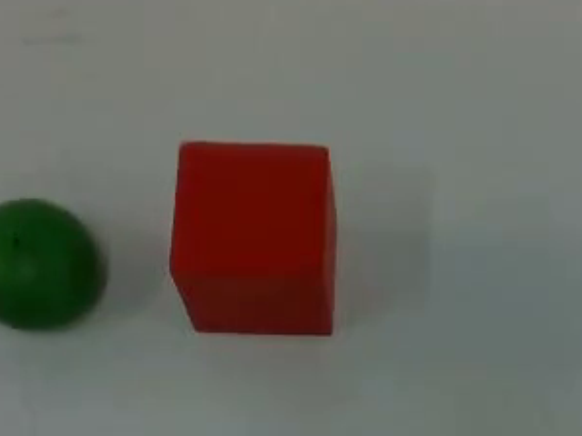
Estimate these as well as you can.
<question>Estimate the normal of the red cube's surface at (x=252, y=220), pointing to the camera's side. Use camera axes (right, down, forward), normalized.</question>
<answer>(-0.13, -0.48, -0.87)</answer>
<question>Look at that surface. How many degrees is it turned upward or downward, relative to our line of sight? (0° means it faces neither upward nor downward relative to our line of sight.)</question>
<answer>up by 29°</answer>
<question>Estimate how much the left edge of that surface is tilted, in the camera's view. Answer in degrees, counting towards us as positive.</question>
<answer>-10</answer>
